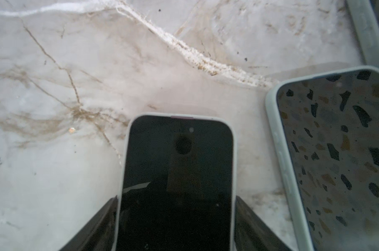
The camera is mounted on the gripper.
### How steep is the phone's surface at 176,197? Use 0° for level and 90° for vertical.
3 deg

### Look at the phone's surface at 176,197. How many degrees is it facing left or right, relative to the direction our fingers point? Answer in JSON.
{"direction": "left", "degrees": 4}

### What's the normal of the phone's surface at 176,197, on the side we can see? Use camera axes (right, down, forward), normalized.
[0.06, -0.10, -0.99]

